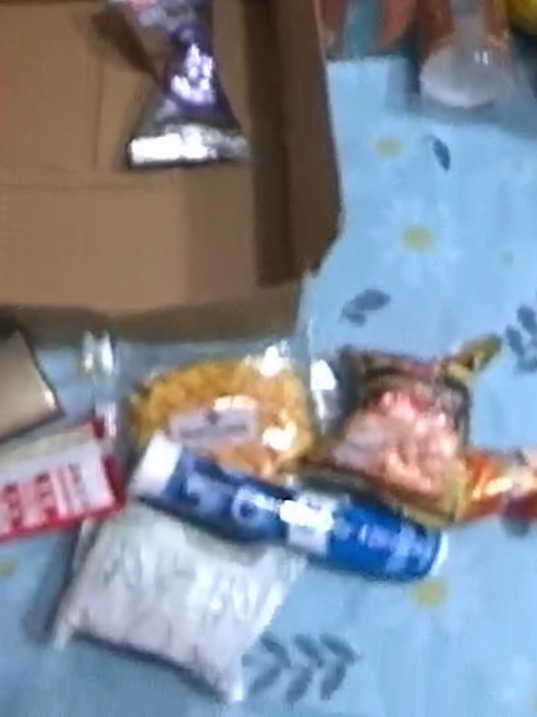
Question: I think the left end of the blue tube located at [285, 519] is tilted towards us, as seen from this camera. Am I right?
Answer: yes

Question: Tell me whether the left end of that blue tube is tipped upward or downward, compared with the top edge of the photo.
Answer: upward

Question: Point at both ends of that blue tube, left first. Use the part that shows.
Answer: [133, 465] and [440, 560]

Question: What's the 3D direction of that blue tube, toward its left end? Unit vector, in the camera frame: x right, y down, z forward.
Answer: x=-0.92, y=-0.37, z=-0.16

